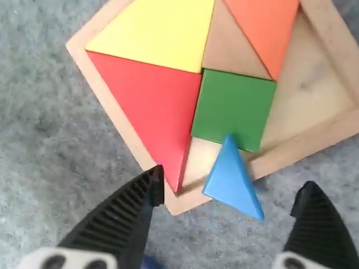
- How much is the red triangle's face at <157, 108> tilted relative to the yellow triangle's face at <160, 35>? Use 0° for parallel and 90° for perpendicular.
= 3 degrees.
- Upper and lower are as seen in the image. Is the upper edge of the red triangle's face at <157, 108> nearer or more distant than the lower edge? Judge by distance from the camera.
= Nearer.
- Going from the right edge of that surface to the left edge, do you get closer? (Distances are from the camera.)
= Nope.
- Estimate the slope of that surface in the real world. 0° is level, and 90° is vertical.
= 5 degrees.
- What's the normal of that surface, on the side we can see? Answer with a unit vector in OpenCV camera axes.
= [-0.32, 0.23, -0.92]
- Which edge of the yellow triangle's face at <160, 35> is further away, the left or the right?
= Left.
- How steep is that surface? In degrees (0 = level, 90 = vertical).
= 8 degrees.
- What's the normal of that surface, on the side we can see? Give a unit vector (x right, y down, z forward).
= [-0.33, 0.29, -0.90]
